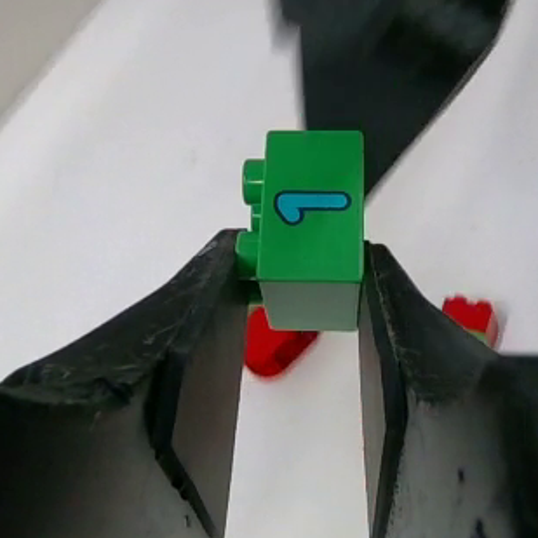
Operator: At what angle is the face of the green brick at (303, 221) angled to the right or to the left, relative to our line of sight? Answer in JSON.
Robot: {"direction": "left", "degrees": 5}
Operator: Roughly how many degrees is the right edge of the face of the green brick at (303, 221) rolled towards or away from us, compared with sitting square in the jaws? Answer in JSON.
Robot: {"direction": "towards", "degrees": 2}
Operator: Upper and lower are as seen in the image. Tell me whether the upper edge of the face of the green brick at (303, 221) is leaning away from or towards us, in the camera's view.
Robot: Away
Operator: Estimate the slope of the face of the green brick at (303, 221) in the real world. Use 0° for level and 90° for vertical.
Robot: 21 deg
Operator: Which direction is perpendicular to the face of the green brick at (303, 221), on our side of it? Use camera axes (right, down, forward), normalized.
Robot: (-0.13, -0.27, -0.95)
